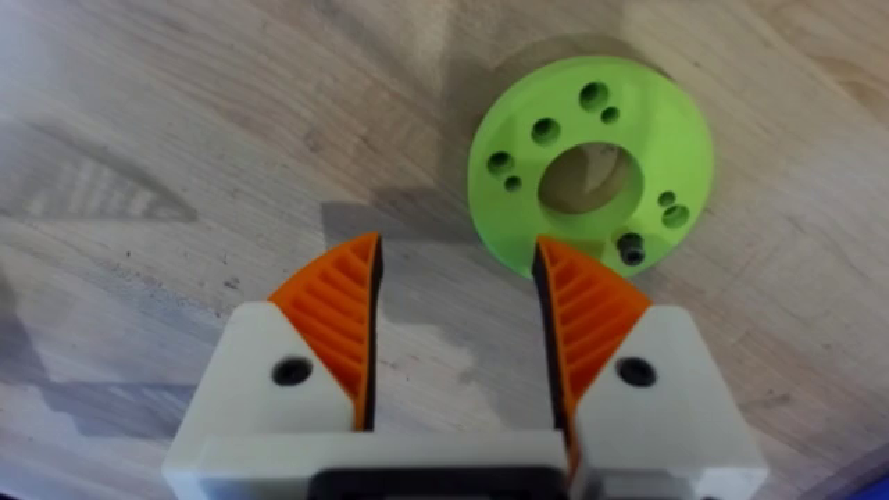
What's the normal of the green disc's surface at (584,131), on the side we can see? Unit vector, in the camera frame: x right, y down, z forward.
[-0.03, 0.53, -0.85]
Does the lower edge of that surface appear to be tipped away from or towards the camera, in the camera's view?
Away
